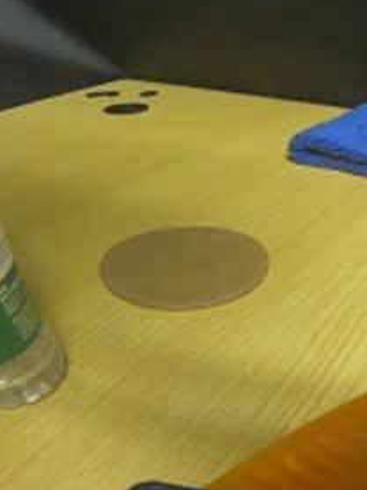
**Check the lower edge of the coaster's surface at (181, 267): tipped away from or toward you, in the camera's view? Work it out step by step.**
Normal (right, down, forward): [-0.10, -0.86, -0.50]
Result: Toward.

